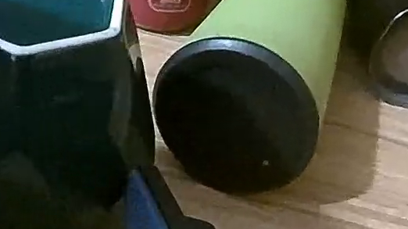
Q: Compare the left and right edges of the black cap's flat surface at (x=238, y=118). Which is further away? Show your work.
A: Normal (right, down, forward): (-0.32, 0.53, -0.78)
Result: Left.
